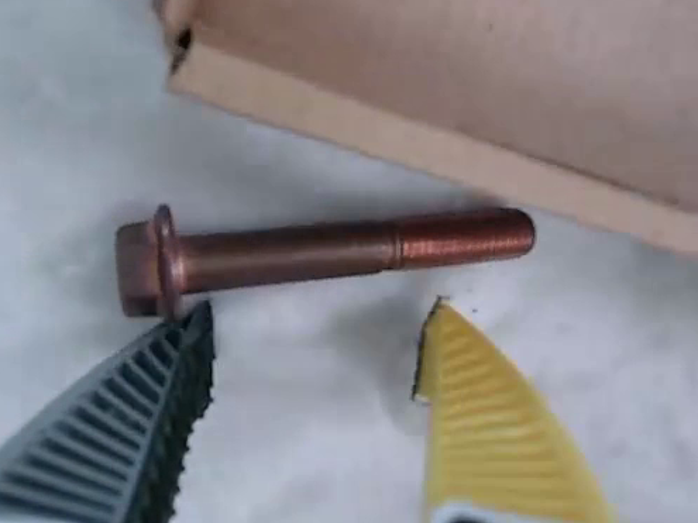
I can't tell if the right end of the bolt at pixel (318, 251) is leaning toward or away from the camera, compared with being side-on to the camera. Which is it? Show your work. Ends: right (535, 228); left (116, 273)
Axis, left to right (right, down, forward): (0.94, -0.11, 0.32)
Result: away from the camera
